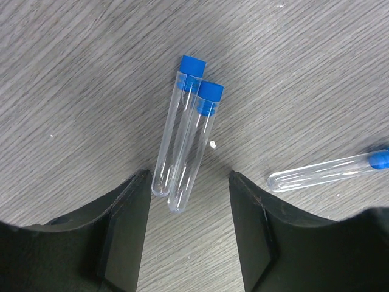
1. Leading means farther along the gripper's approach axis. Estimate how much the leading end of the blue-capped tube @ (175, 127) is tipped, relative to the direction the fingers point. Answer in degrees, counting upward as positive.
64
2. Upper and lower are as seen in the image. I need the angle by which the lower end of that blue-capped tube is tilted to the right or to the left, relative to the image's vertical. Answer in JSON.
{"direction": "left", "degrees": 14}
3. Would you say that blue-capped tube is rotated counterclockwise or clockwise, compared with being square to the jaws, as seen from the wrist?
CW
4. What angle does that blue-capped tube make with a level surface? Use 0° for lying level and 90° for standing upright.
4°
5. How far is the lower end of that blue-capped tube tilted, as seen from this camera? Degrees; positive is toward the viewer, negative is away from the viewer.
-22
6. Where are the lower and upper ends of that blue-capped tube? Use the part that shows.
(157, 196) and (193, 57)
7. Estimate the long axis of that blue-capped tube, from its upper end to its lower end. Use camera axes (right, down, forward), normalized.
(-0.27, 0.88, 0.39)
